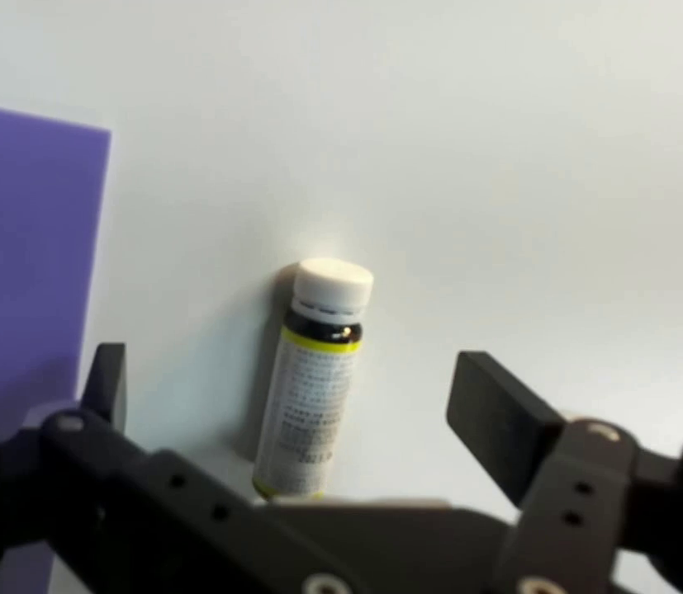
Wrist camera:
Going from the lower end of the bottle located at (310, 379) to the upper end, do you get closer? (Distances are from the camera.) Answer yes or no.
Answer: yes
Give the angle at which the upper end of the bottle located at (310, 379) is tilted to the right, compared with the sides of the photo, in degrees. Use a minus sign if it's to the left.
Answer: 11
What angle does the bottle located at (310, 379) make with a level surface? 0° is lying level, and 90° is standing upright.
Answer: 3 degrees
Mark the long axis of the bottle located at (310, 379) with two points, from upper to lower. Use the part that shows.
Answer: (334, 259) and (285, 503)
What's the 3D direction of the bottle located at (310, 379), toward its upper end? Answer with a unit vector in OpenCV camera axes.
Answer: [0.19, -0.95, -0.23]
